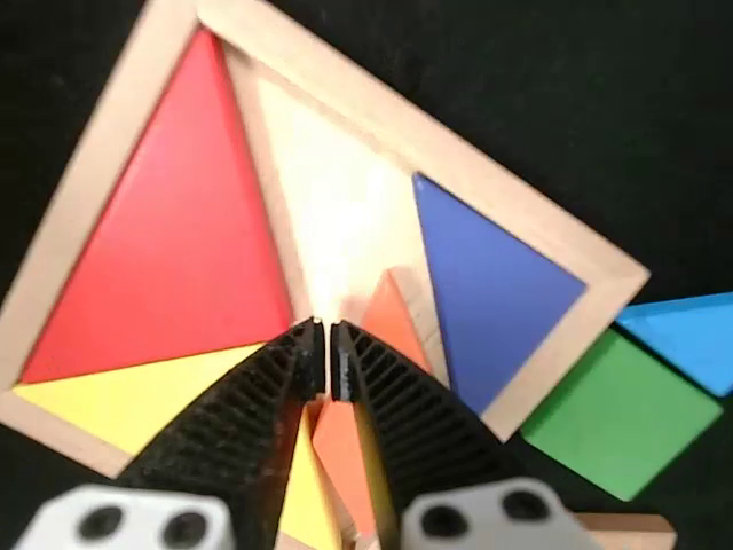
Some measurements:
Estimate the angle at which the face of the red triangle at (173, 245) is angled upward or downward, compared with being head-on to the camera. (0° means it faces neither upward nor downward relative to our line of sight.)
Downward by 15 degrees
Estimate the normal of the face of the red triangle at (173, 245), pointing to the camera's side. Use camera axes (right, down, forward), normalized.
[0.02, 0.30, -0.95]
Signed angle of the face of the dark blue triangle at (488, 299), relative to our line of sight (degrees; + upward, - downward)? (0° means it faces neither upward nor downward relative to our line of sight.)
-22
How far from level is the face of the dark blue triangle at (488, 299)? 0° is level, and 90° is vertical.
5 degrees
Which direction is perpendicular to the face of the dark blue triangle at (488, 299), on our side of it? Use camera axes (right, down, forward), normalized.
[-0.03, 0.32, -0.95]
